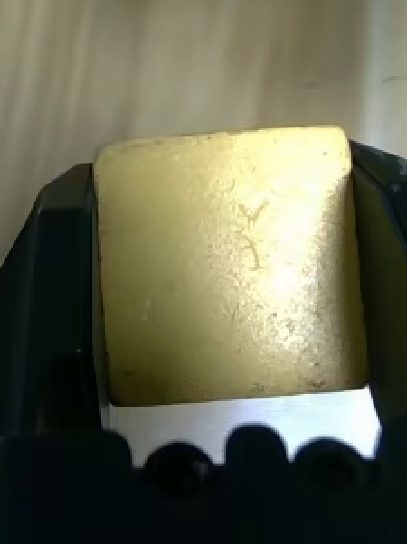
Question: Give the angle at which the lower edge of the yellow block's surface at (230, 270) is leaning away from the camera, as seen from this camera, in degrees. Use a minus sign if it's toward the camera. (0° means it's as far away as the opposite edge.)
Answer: 1

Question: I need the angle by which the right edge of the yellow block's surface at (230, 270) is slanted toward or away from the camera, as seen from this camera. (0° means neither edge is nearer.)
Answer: Away by 3°.

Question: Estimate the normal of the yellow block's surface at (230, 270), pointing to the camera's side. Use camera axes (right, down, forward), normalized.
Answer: x=0.02, y=0.03, z=-1.00

